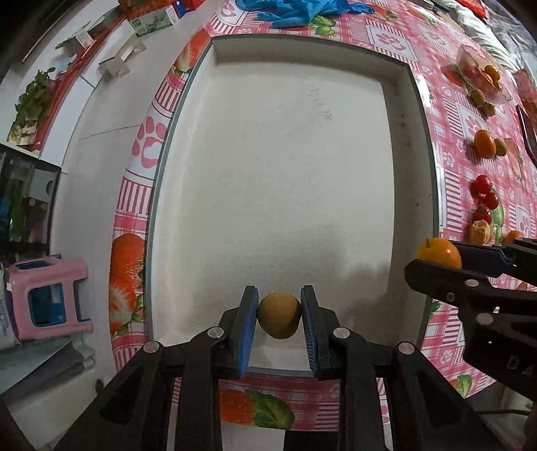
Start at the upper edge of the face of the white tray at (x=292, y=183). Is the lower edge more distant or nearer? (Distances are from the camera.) Nearer
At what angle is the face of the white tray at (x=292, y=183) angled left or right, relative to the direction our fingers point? Left by 1 deg
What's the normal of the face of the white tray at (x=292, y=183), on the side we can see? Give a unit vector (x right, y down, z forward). (-0.05, -0.10, -0.99)
